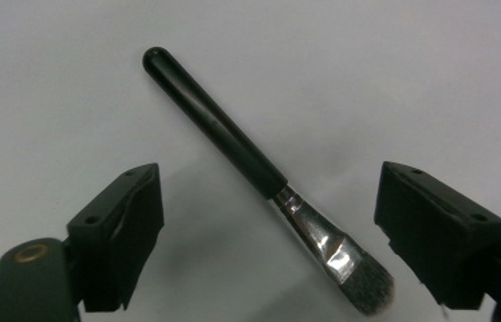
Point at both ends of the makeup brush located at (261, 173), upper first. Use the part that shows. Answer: (147, 51) and (386, 306)
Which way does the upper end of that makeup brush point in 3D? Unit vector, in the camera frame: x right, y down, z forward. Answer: (-0.68, -0.73, -0.09)
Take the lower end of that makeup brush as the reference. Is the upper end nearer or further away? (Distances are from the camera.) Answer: nearer
